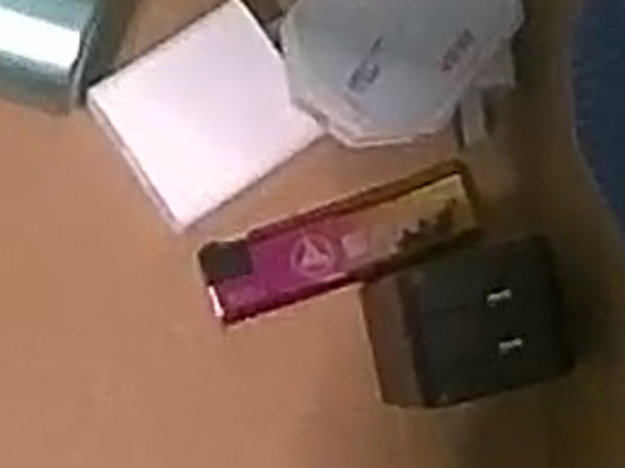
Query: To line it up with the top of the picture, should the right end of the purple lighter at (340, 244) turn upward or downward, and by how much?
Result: Turn it downward by 21 deg
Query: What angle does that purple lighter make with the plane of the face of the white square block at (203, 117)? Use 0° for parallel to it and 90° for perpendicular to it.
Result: 2 deg
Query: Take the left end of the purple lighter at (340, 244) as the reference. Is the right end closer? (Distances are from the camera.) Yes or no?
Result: No
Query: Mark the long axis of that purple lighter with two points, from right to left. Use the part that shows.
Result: (472, 191) and (207, 292)
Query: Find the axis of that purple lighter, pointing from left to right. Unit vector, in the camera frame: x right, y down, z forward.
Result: (0.92, -0.34, 0.21)
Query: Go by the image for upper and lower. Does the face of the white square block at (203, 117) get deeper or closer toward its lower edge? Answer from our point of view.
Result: Closer
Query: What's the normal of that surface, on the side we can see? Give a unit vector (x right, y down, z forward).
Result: (0.16, -0.09, -0.98)
